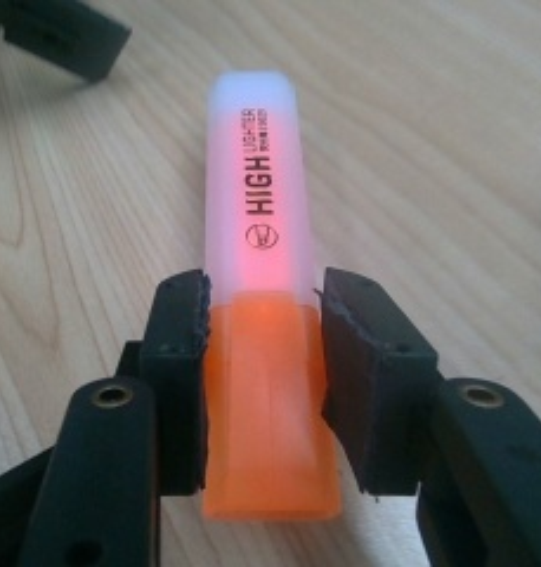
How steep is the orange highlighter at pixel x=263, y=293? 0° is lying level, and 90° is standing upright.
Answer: 3°
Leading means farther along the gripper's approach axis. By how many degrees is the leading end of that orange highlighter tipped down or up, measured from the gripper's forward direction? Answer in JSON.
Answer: {"direction": "up", "degrees": 41}
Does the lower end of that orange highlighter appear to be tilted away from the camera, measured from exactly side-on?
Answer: No
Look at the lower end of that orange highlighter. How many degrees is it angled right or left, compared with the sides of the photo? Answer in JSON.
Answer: {"direction": "right", "degrees": 3}
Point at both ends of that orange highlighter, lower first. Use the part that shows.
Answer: x=275, y=519 and x=251, y=72
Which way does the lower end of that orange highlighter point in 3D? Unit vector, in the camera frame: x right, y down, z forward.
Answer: (0.05, 0.86, -0.51)
